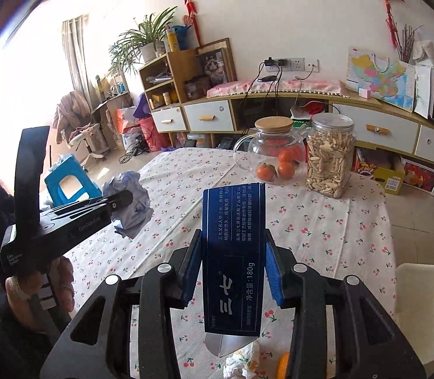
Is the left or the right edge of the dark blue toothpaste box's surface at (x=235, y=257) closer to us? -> The right edge
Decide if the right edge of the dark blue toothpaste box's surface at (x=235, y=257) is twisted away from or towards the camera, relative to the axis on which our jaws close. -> Towards the camera
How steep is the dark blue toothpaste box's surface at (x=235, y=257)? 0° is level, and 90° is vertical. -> 39 degrees
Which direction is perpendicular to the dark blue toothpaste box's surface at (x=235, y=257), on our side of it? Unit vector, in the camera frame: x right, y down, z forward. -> x=-0.24, y=-0.20, z=-0.95
